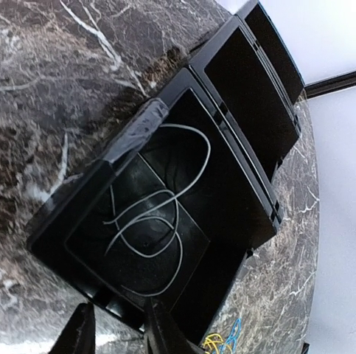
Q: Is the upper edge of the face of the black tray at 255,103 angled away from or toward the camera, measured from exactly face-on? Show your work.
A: Normal (right, down, forward): x=-0.34, y=0.70, z=-0.62
Result: Toward
